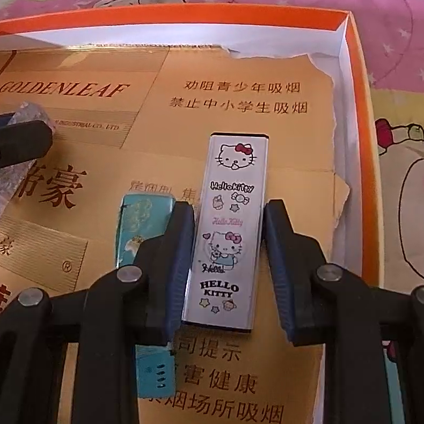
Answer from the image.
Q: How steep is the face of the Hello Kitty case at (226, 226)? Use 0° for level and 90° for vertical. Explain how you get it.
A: Normal (right, down, forward): (-0.15, -0.32, -0.93)
Up: (-0.12, -0.41, -0.90)
Result: 6 deg
